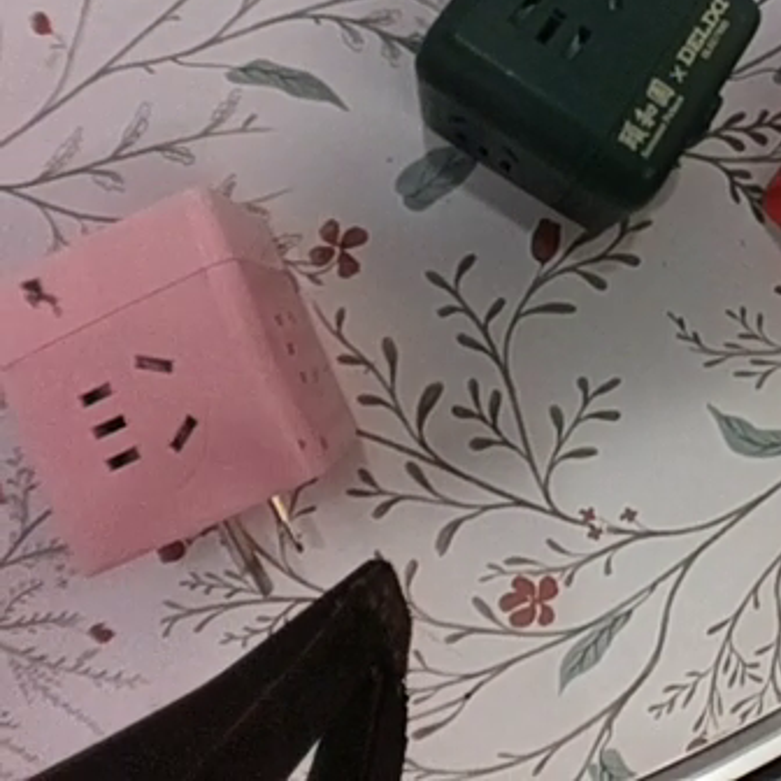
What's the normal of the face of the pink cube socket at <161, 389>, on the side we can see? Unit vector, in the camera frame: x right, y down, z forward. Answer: (-0.05, 0.09, -1.00)
